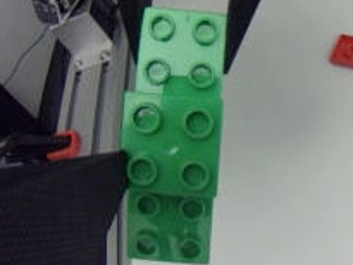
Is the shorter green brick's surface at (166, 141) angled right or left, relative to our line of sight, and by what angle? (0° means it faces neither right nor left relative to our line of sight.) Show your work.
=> Normal (right, down, forward): x=0.03, y=0.00, z=-1.00
Result: 0 deg.
